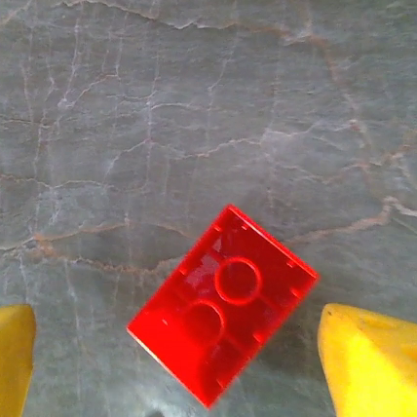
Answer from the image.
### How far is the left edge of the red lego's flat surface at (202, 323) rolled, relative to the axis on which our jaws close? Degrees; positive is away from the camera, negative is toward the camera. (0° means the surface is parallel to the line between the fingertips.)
13

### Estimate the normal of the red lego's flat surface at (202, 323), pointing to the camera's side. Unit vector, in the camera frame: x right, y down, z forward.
(-0.15, -0.11, -0.98)

